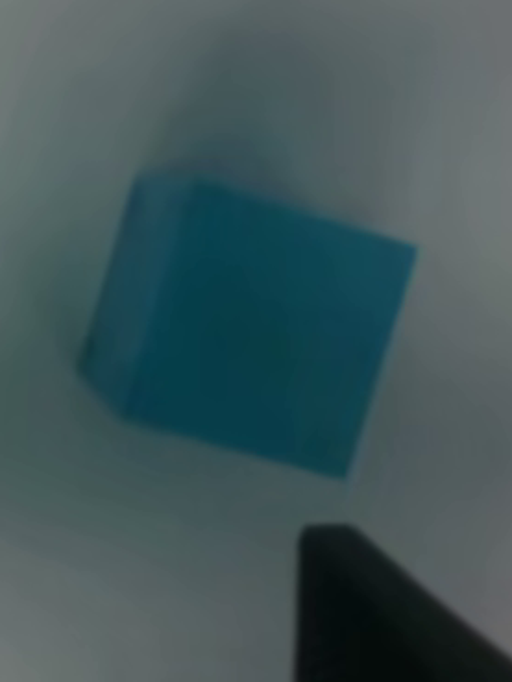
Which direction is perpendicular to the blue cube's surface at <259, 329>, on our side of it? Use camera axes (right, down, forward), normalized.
[0.34, 0.12, -0.93]
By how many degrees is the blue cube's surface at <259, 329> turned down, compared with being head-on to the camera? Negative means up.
7
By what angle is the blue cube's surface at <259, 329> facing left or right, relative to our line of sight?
right by 20°
